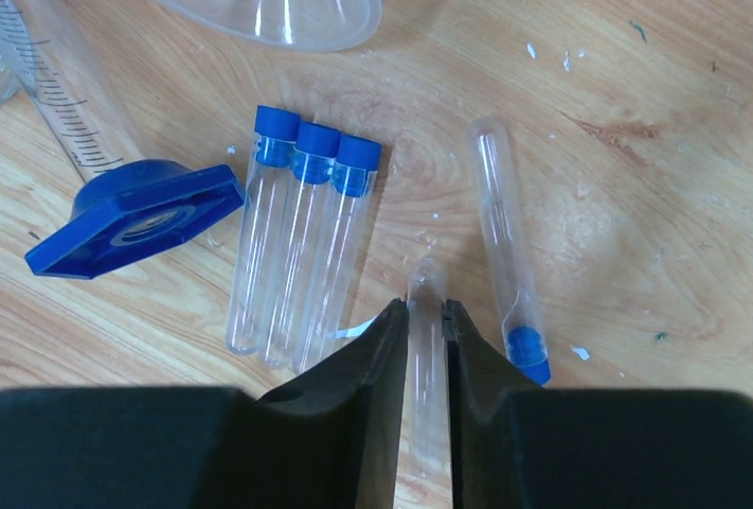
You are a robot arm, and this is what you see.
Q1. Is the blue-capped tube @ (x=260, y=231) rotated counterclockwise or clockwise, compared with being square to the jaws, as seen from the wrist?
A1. Clockwise

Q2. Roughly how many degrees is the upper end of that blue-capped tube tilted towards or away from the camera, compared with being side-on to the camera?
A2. 28° towards

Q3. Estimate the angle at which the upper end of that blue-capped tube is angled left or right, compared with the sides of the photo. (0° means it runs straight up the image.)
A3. 10° right

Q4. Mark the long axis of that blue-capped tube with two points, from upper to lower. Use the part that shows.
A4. (x=281, y=110) and (x=239, y=353)

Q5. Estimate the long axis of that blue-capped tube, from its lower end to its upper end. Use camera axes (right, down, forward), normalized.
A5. [0.25, -0.86, -0.44]

